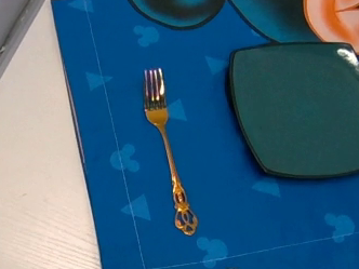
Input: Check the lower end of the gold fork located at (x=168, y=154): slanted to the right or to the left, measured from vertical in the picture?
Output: right
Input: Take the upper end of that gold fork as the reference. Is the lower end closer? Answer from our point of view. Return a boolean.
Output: true
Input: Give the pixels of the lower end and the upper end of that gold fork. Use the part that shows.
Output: (x=189, y=235) and (x=147, y=70)
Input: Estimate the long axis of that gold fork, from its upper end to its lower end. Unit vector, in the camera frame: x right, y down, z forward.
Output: (0.25, 0.87, -0.42)
